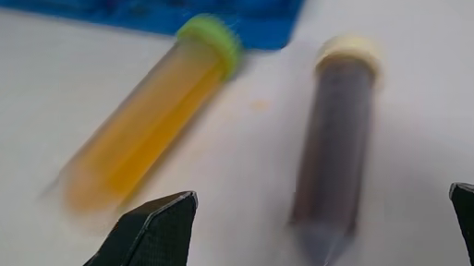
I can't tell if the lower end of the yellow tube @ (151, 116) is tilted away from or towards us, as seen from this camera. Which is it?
towards

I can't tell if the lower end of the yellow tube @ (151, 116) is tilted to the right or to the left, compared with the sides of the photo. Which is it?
left

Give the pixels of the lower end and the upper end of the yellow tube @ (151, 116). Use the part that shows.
(74, 211) and (225, 27)

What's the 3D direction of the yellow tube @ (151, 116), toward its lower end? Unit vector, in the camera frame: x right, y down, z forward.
(-0.52, 0.75, -0.41)

